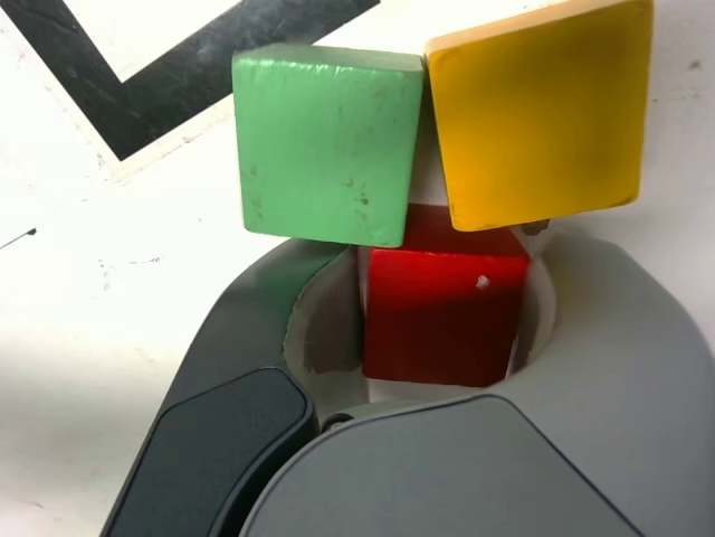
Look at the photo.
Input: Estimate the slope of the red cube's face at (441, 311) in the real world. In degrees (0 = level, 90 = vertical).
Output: 6 degrees
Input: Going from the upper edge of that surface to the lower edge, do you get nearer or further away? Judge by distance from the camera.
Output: Further away
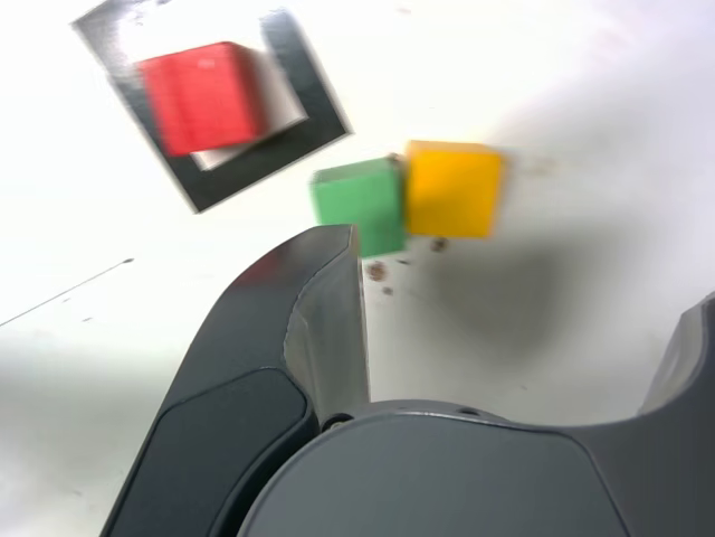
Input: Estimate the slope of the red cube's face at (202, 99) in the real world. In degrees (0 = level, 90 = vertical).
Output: 2 degrees
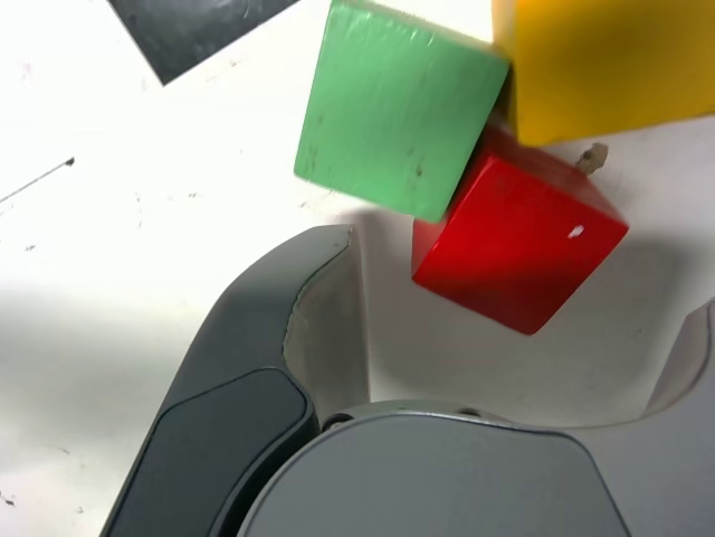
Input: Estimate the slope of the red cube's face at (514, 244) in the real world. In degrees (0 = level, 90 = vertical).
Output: 1 degree
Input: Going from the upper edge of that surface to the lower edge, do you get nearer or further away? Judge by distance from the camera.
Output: Further away
